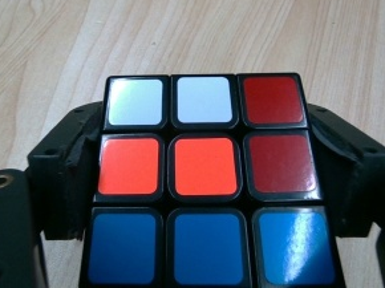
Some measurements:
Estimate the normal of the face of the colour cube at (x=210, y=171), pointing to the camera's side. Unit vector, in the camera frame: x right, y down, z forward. x=0.02, y=-0.44, z=-0.90
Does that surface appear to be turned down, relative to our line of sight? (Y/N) N
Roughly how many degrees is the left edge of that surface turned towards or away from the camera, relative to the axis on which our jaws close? Away by 1°
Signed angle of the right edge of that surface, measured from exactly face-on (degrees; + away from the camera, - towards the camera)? 5
